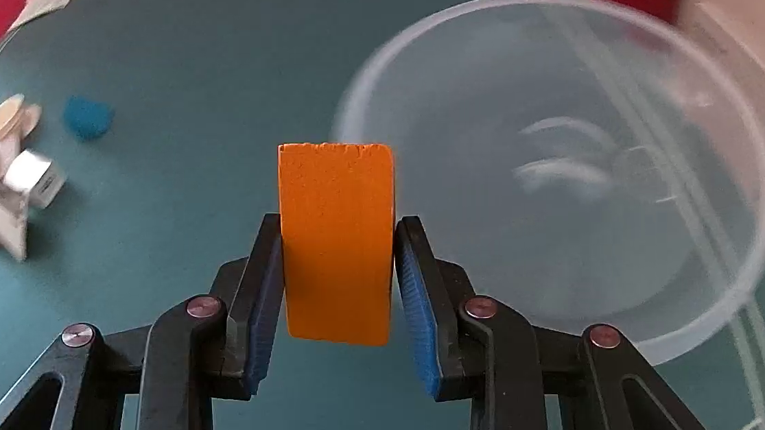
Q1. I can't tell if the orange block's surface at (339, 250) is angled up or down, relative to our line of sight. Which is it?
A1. Down

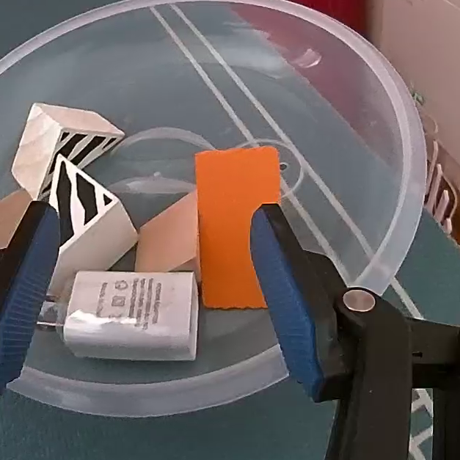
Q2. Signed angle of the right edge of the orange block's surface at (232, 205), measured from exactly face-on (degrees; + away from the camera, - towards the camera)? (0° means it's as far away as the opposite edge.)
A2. -2

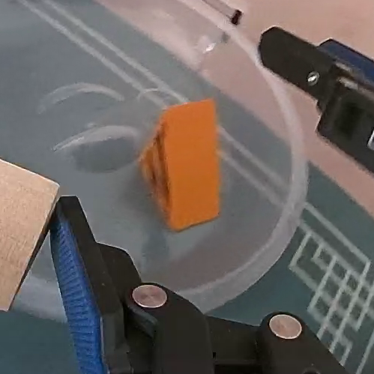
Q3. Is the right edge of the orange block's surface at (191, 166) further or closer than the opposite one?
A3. Further

